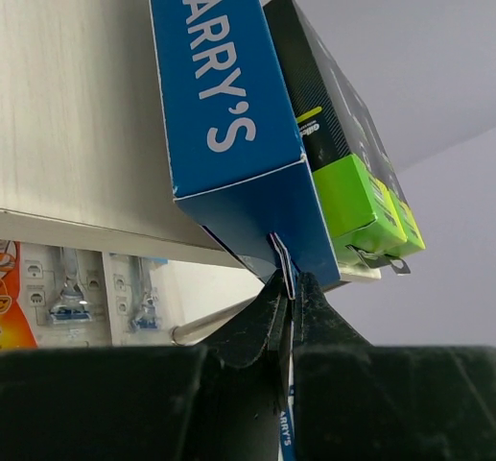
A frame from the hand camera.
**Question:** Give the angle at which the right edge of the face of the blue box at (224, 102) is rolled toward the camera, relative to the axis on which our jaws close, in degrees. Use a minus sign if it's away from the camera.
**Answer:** 9

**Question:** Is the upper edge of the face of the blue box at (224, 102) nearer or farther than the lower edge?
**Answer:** Farther

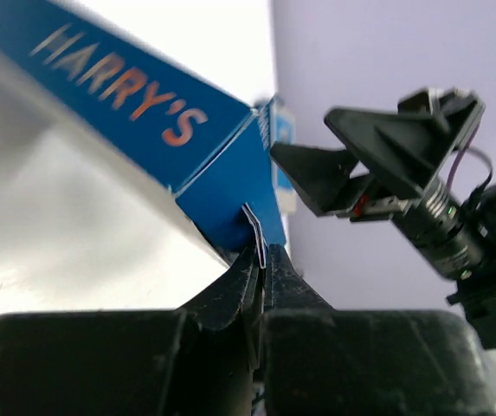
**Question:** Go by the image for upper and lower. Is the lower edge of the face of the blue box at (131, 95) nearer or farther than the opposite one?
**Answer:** Nearer

